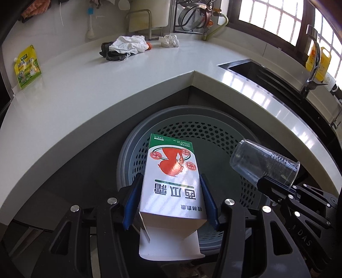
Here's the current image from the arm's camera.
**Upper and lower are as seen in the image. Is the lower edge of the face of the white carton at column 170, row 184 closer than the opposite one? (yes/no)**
Yes

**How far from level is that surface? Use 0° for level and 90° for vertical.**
22°

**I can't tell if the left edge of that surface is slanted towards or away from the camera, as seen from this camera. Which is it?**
Towards

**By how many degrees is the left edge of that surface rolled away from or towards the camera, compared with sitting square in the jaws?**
Towards by 15°

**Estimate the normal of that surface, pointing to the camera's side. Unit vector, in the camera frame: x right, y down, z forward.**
[0.27, -0.81, -0.52]

